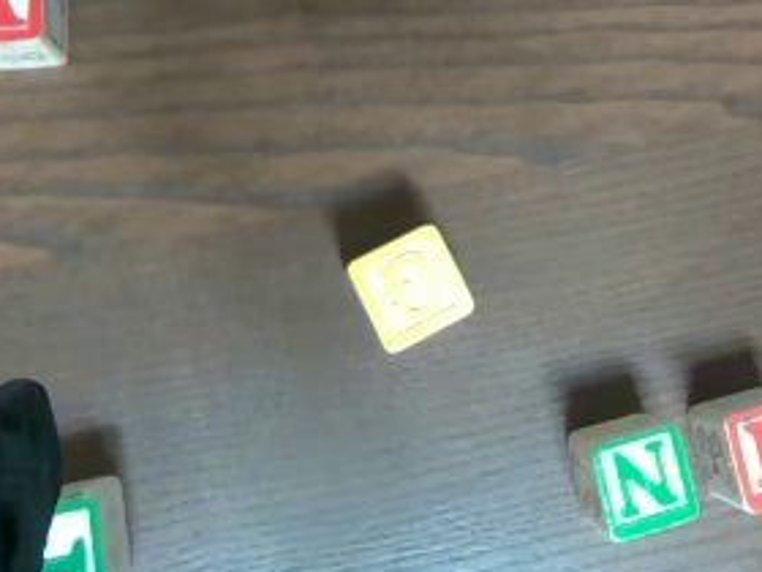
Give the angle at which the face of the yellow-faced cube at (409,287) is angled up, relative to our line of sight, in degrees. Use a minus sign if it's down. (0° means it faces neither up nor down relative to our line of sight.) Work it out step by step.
Normal (right, down, forward): x=0.06, y=-0.02, z=-1.00
Result: 1

